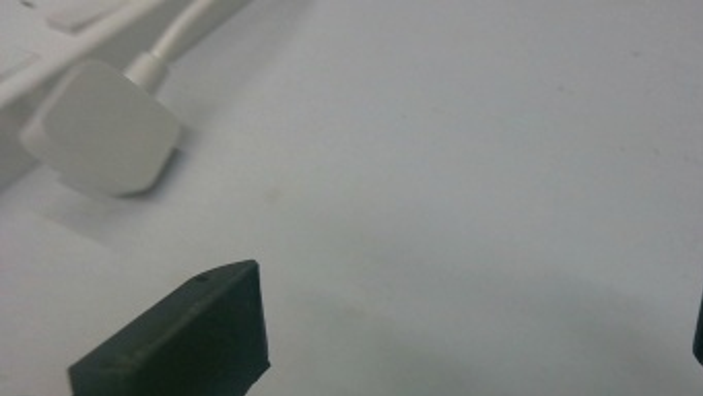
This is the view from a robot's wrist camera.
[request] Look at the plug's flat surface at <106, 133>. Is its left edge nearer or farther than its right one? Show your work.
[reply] Normal (right, down, forward): x=0.76, y=-0.10, z=-0.64
Result: Nearer
